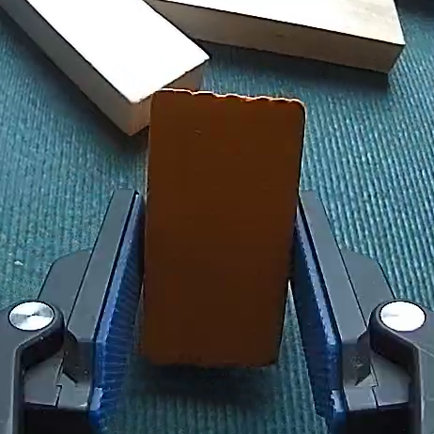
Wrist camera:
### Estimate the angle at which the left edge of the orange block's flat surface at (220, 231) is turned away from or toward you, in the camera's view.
Toward by 2 deg

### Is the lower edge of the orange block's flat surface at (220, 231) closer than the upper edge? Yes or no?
No

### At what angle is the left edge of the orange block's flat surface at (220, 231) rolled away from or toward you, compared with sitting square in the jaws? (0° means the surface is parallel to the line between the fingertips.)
Toward by 1 deg

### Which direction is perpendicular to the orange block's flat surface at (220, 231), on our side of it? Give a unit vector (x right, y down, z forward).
(0.03, 0.30, -0.95)

